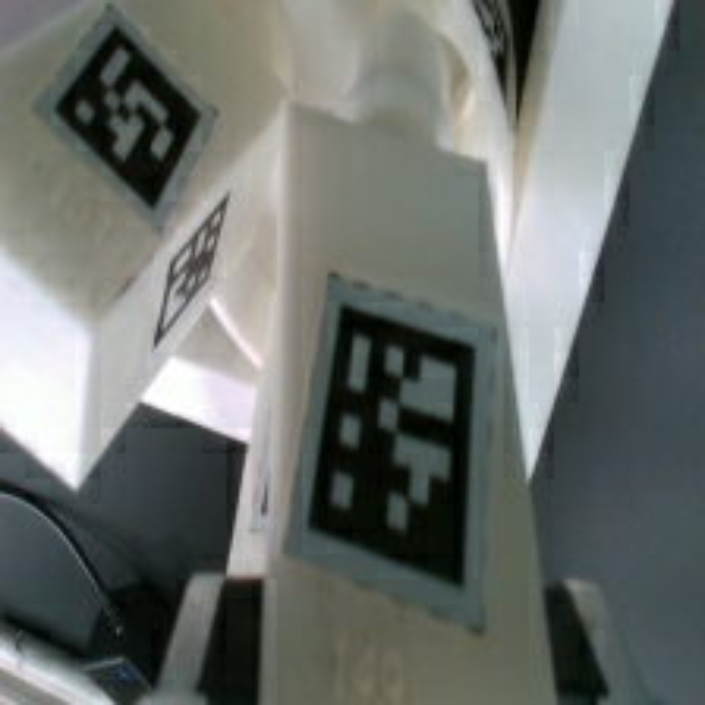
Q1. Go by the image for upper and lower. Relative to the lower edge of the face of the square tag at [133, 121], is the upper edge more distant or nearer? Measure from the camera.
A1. more distant

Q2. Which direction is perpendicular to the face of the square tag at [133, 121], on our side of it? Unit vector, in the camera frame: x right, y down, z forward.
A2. x=0.44, y=-0.53, z=-0.72

